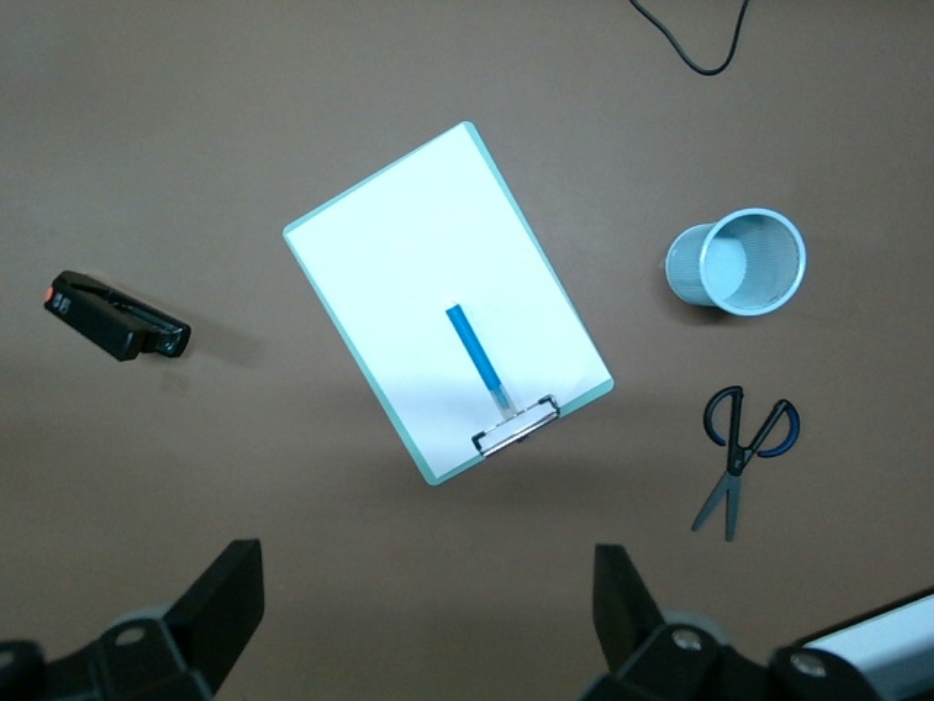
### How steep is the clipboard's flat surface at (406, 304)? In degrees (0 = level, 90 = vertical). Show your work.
Normal (right, down, forward): (-0.05, 0.08, -1.00)
Up: (-0.04, 0.09, -1.00)
Result: 0°.

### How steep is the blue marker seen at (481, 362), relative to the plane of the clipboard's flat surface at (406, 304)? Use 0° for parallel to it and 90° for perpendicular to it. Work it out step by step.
Ends: lower (511, 417); upper (452, 307)
Axis, upper to lower (right, down, forward): (0.47, 0.87, 0.13)
Other normal: (-0.05, 0.08, -1.00)
Result: 4°.

